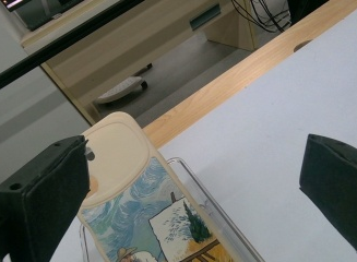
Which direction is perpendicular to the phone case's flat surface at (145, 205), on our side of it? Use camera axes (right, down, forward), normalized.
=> (0.00, -0.24, -0.97)
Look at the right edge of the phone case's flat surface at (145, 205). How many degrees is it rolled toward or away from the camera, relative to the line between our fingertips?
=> 2° toward.
